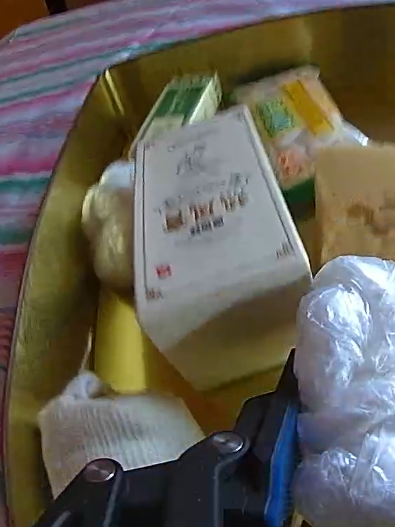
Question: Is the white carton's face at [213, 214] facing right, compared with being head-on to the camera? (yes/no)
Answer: No.

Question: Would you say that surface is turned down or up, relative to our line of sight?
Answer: Up.

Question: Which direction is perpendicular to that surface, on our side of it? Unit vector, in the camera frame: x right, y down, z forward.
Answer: [-0.31, -0.62, -0.72]

